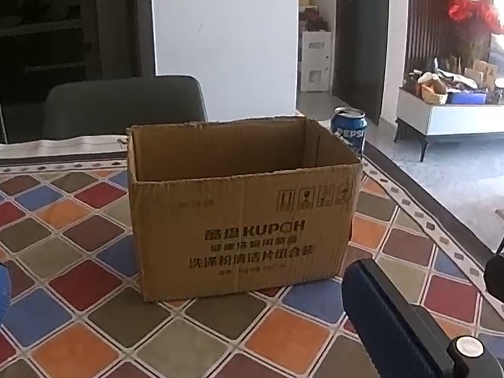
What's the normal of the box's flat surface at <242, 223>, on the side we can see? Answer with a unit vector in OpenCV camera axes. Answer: x=0.25, y=0.50, z=-0.83
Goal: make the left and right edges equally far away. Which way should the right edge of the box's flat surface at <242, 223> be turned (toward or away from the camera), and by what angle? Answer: Turn it 16 degrees toward the camera.
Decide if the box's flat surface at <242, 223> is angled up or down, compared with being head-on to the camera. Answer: Down.
